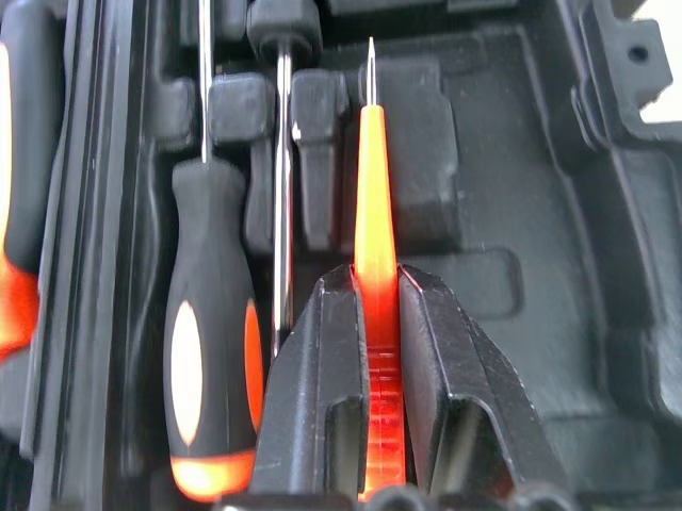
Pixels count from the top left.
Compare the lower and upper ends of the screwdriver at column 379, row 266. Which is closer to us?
Lower.
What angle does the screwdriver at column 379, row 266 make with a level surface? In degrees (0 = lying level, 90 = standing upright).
0 degrees.
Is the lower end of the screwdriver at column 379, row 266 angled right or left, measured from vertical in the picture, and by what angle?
3 degrees right.
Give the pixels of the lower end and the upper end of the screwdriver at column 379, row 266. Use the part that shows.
column 390, row 499 and column 366, row 39
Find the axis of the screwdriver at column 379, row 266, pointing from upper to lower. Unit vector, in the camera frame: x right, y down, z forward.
(0.03, 0.97, -0.23)
